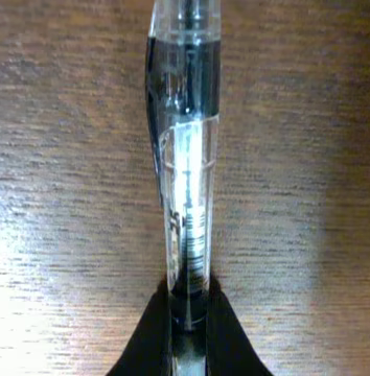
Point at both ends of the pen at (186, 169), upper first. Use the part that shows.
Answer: (184, 0) and (188, 330)
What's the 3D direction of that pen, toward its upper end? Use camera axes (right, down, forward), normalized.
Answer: x=-0.01, y=-0.93, z=-0.36
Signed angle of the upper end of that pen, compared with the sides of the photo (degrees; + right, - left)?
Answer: -1
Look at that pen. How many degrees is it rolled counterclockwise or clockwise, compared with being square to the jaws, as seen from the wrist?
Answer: counterclockwise by 1°
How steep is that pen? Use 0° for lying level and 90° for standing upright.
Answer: 7°
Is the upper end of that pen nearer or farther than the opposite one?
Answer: nearer
